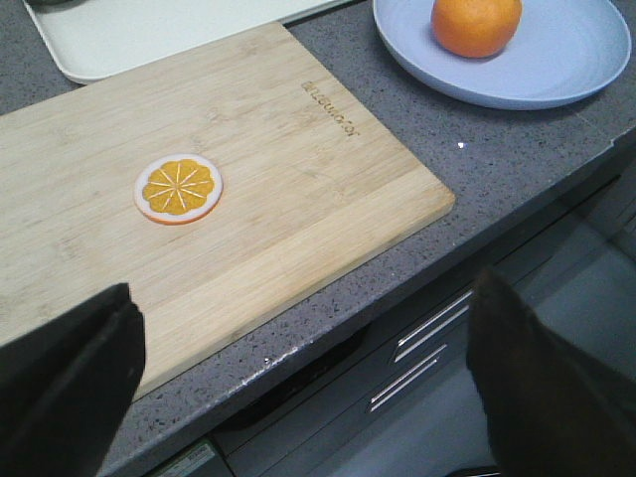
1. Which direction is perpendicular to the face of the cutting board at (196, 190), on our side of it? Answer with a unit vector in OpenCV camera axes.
(0.05, -0.53, -0.84)
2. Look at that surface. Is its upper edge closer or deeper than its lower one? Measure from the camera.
deeper
